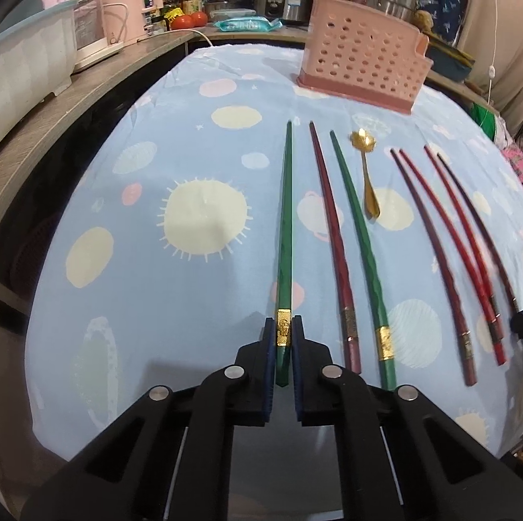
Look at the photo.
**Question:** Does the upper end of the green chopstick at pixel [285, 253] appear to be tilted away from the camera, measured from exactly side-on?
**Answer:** Yes.

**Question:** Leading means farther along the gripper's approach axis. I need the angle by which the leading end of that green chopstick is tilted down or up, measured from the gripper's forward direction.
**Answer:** Up by 44 degrees.

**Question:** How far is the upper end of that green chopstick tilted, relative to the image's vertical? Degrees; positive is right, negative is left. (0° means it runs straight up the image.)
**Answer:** 1

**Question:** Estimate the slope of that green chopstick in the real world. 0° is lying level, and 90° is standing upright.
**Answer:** 2 degrees.

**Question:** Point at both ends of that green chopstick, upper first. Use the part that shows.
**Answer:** [288, 121] and [282, 386]

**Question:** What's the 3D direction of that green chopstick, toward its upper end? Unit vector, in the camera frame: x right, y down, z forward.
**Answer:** [0.07, -0.86, 0.50]

